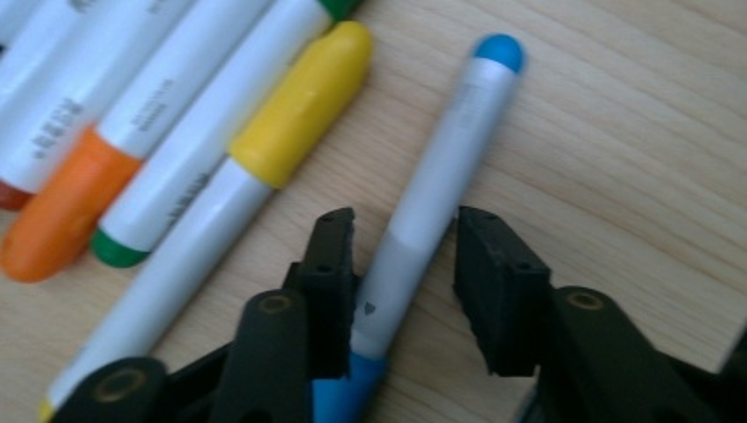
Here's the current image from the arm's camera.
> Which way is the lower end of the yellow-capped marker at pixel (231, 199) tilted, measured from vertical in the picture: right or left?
Left
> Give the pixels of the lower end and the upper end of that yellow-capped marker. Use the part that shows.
(65, 412) and (365, 28)
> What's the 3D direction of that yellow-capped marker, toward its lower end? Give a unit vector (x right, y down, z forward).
x=-0.63, y=0.78, z=0.04
